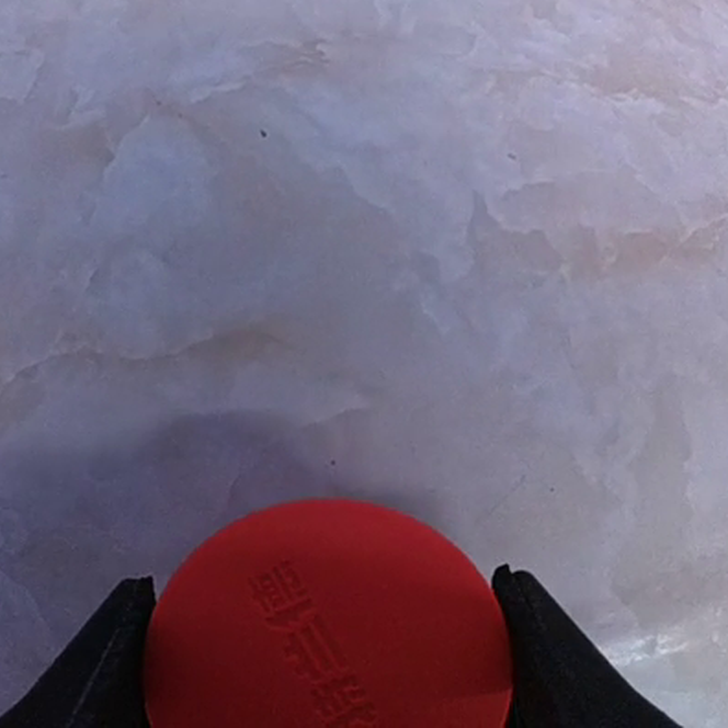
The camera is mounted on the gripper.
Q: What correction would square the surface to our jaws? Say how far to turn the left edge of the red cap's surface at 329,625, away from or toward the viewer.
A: Turn it toward the viewer by 1°
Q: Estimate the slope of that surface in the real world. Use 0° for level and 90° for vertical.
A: 8°
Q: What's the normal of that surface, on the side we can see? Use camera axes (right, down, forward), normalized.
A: [0.03, -0.35, -0.94]
